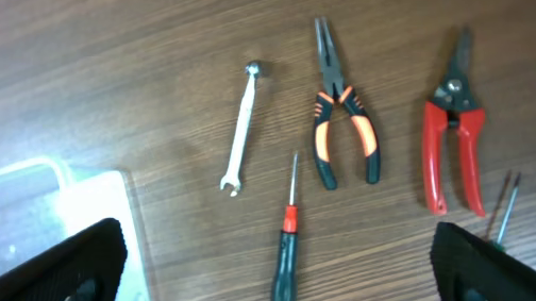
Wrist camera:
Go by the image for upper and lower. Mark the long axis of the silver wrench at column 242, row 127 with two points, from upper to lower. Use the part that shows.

column 256, row 61 and column 228, row 195

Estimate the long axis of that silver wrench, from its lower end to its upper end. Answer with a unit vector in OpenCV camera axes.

(0.21, -0.96, -0.21)

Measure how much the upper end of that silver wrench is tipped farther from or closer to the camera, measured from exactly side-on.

9° closer

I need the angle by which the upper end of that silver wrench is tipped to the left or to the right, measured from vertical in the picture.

12° right

